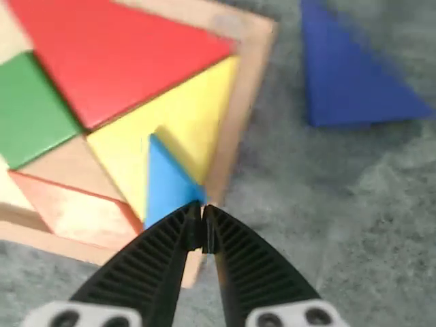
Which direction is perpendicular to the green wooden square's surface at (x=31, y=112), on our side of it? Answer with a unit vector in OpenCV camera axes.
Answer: [-0.03, 0.26, -0.96]
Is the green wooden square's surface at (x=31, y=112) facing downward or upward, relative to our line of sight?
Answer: down
